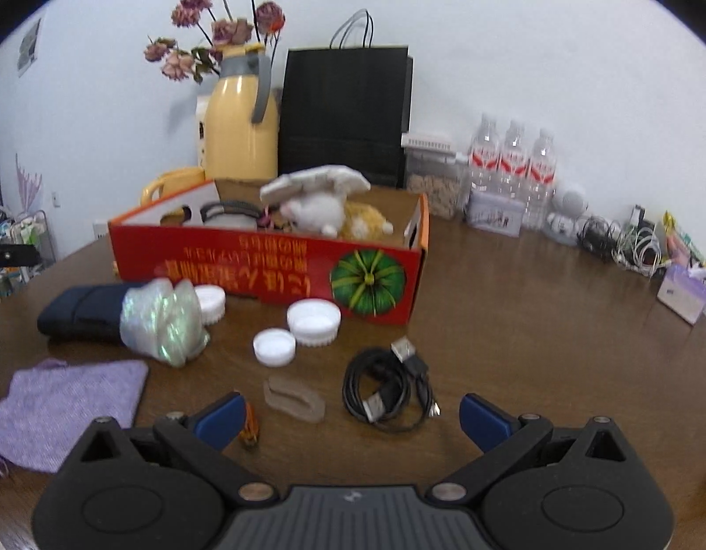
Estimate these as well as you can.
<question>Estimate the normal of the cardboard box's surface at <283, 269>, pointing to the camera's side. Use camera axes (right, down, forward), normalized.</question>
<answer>(-0.20, 0.46, -0.87)</answer>
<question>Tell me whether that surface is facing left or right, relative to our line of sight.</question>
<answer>Left.</answer>
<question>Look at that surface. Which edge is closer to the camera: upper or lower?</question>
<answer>The upper edge.</answer>
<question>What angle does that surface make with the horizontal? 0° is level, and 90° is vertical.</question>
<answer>87 degrees.</answer>
